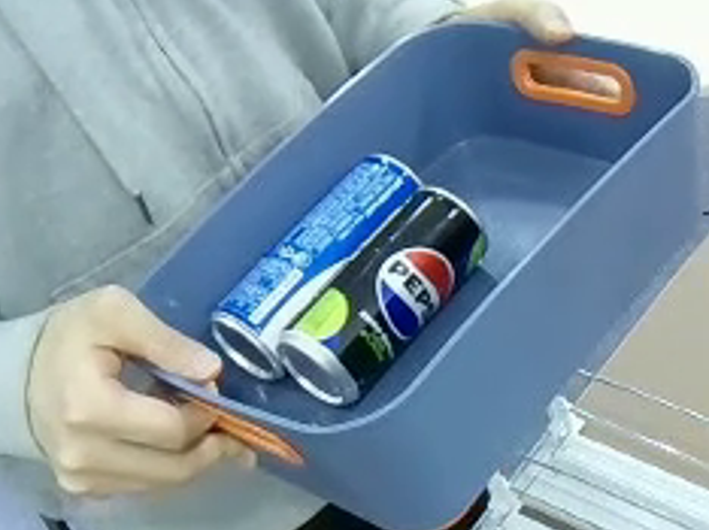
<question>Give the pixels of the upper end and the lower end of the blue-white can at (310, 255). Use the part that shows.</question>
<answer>(402, 162) and (221, 351)</answer>
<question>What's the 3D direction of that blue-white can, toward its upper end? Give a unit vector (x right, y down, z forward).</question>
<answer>x=0.63, y=-0.68, z=0.37</answer>
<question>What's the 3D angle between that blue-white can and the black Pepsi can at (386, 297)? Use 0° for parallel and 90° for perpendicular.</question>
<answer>3 degrees</answer>
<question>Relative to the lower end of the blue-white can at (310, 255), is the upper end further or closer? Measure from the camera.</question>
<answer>further</answer>
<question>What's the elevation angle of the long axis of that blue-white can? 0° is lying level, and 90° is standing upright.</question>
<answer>4 degrees</answer>
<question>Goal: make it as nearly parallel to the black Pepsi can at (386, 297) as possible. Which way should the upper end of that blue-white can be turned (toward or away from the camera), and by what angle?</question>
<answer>turn it 3 degrees away from the camera</answer>
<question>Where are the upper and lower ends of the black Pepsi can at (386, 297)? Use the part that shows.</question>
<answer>(472, 211) and (304, 386)</answer>
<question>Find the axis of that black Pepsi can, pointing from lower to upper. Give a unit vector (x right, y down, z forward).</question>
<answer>x=0.64, y=-0.65, z=0.41</answer>
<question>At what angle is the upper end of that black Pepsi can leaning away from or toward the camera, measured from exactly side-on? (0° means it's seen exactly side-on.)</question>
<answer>25 degrees away from the camera</answer>
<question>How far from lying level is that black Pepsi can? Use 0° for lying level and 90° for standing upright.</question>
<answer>1 degree</answer>
